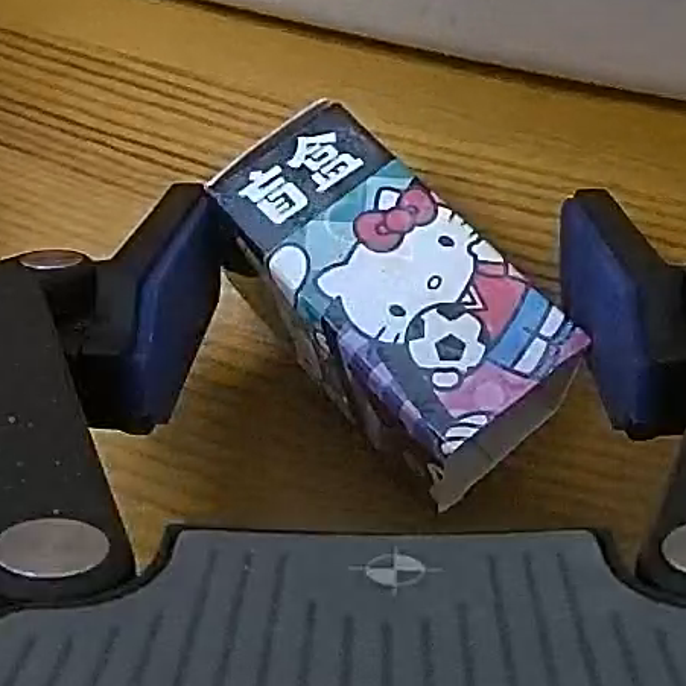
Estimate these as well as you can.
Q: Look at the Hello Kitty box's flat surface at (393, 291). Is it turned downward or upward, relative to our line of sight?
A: up
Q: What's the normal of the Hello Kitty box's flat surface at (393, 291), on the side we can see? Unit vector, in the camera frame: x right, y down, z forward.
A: [-0.13, -0.38, -0.92]
